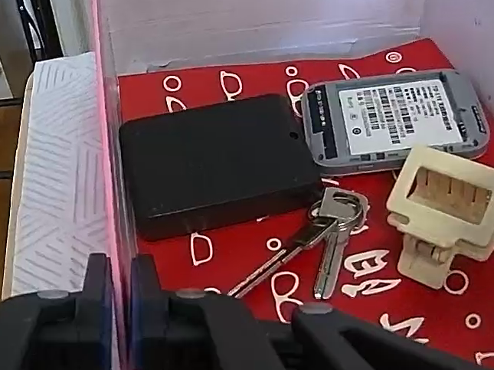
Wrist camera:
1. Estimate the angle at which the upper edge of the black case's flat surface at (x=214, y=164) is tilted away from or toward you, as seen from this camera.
37° away
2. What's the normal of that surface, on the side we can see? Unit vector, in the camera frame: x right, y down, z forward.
(0.06, -0.57, -0.82)
